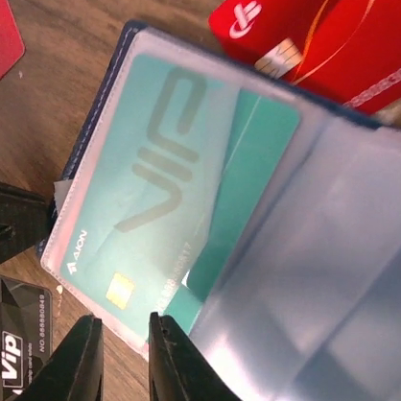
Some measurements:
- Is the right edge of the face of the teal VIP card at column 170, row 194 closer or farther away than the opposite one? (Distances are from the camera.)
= Closer
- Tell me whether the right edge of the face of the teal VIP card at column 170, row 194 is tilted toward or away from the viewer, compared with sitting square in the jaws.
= Toward the viewer
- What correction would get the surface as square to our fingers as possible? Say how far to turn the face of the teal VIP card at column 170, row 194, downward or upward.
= Turn it downward by 20°
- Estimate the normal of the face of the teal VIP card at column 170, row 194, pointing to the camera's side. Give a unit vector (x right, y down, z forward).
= x=-0.37, y=0.07, z=-0.93
